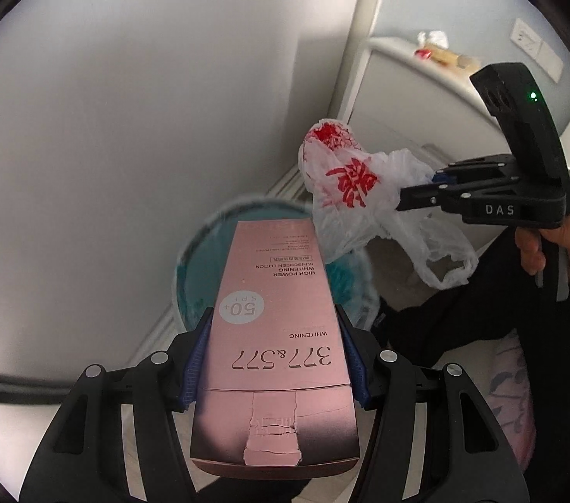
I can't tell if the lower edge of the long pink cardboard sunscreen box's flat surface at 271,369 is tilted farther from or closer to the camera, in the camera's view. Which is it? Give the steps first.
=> Normal (right, down, forward): x=-0.04, y=-0.82, z=-0.58
Result: Closer to the camera
